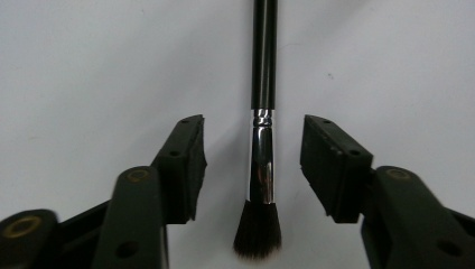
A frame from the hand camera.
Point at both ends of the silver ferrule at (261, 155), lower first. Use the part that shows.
(260, 203) and (263, 109)
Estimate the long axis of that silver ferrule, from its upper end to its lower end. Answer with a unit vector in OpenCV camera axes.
x=-0.03, y=1.00, z=0.00
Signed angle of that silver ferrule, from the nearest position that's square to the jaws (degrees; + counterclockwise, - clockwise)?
-2
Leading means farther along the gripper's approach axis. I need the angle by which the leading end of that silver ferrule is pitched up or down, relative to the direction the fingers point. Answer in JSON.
{"direction": "up", "degrees": 72}
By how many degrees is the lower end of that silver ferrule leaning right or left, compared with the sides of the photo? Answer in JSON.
{"direction": "left", "degrees": 2}
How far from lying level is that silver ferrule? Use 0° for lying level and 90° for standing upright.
3°
